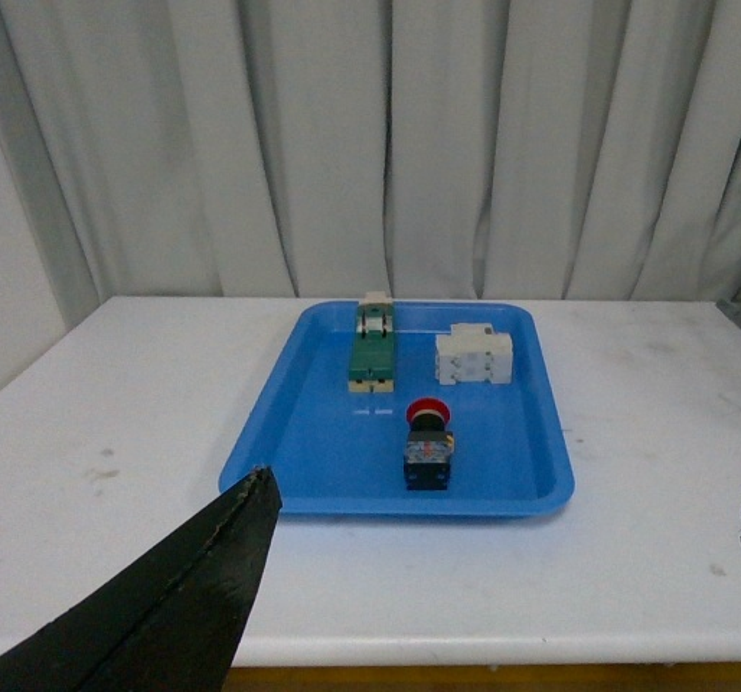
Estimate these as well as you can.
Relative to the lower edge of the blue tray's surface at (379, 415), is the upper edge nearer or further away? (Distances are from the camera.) further away
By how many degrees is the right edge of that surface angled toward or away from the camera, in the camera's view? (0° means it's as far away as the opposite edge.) toward by 7 degrees
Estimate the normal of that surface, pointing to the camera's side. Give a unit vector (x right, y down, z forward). [-0.07, -0.86, -0.51]
